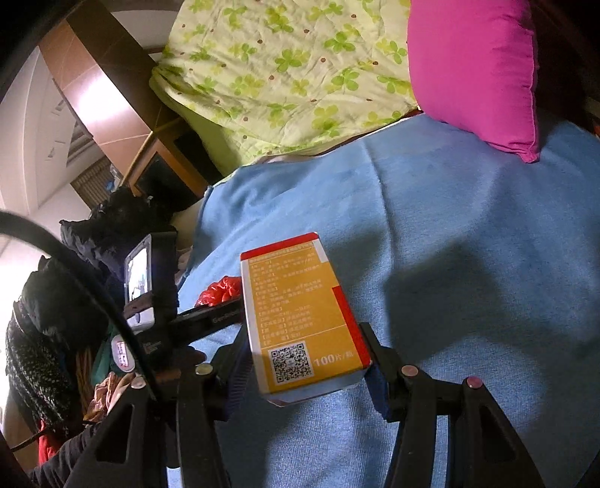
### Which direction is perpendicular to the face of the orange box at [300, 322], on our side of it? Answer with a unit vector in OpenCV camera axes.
x=-0.13, y=-0.71, z=-0.69

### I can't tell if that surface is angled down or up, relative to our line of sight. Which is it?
up

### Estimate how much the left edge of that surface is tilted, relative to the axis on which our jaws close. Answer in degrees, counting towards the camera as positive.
-7

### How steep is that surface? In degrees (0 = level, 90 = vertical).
27°

